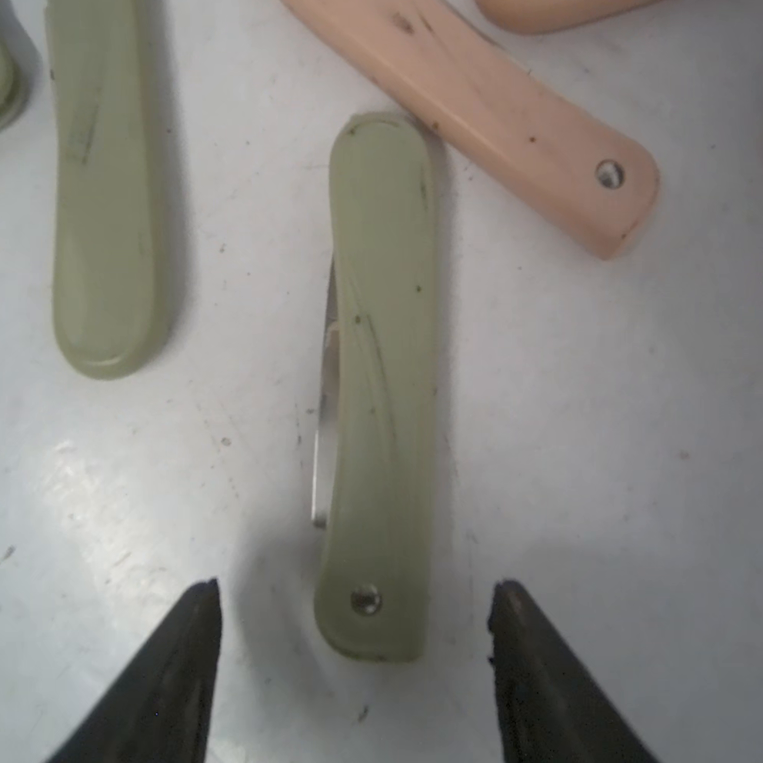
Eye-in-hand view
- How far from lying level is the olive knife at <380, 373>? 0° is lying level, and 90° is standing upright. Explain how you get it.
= Ends: lower <366, 661>; upper <391, 112>
Axis, upper to lower (right, down, forward): x=-0.05, y=1.00, z=0.03
Up: x=0.02, y=0.00, z=-1.00
Result: 2°.
